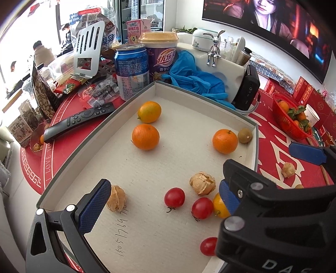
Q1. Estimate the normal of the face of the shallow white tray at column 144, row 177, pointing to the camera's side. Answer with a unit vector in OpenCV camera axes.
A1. (0.07, -0.63, -0.77)

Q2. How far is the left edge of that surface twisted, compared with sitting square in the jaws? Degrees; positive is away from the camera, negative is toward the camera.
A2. -2

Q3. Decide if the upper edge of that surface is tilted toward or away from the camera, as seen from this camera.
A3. Away

